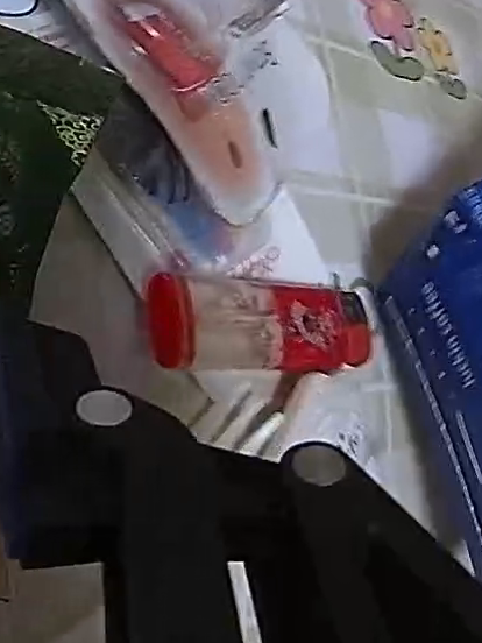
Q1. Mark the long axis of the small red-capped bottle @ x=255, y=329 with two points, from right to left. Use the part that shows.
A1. x=374, y=342 and x=136, y=312

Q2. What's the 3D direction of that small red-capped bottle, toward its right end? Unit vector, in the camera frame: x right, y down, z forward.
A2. (0.72, 0.12, 0.69)

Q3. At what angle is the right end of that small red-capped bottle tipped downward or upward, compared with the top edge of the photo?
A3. 7 deg down.

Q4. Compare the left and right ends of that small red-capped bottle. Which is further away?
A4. Right.

